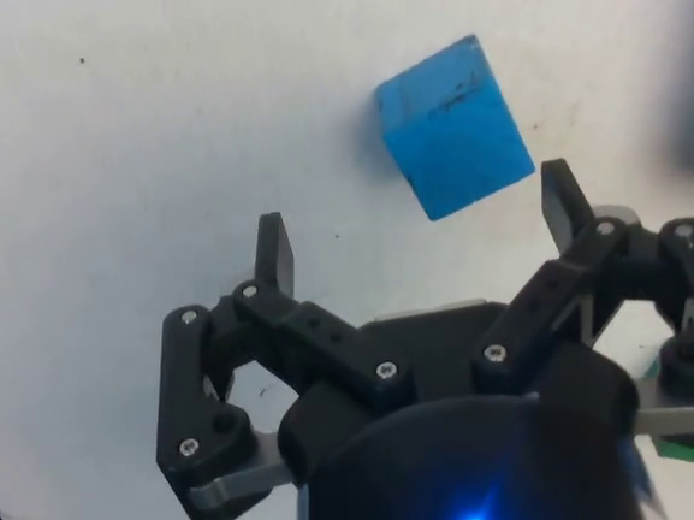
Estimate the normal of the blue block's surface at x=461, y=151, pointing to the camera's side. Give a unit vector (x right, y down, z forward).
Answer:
[-0.01, 0.56, -0.83]
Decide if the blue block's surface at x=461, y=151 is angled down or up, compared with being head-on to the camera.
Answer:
Down.
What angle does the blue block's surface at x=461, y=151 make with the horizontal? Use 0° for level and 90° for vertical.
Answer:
1 degree.
